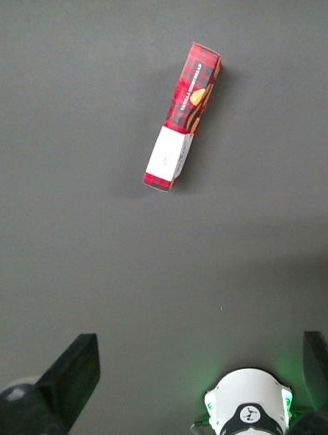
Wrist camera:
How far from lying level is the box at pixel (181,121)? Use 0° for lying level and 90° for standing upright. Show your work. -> Ends: upper (208,49); lower (155,187)
Axis, lower to upper (right, down, forward): x=0.34, y=-0.89, z=-0.30
Up: x=-0.17, y=0.28, z=-0.95
Result: 1°
